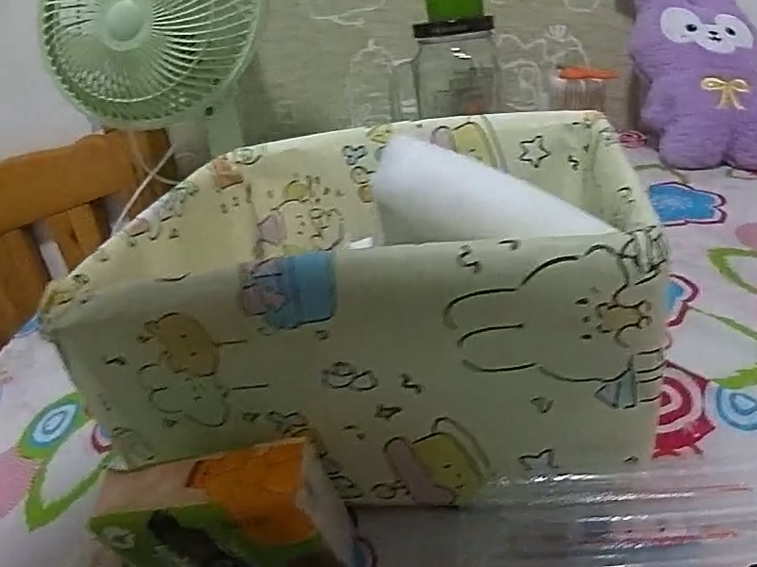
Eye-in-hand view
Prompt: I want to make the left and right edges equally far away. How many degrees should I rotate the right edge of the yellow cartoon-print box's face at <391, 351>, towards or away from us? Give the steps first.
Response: Normal (right, down, forward): (-0.19, 0.50, -0.84)
Result: Turn it away from us by 12°.

